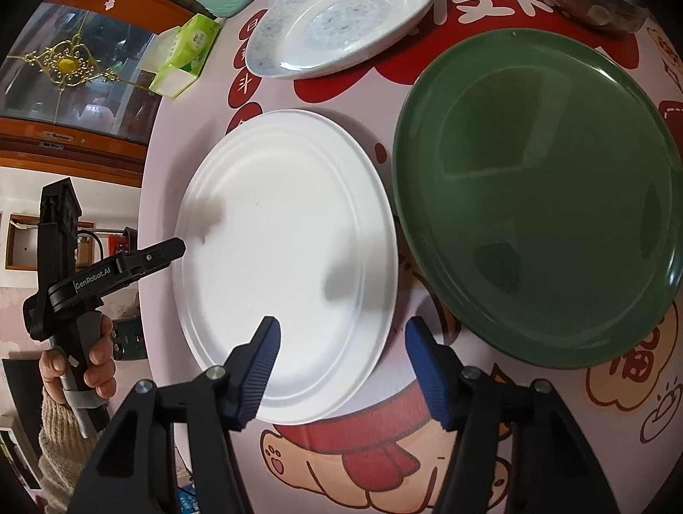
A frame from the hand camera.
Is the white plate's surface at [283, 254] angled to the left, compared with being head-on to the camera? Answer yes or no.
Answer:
Yes.
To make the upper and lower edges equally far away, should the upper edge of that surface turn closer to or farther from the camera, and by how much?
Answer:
Turn it 3° closer to the camera.
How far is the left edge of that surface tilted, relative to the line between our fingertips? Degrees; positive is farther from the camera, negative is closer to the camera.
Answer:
30
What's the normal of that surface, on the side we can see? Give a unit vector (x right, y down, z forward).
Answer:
[-0.51, -0.03, -0.86]
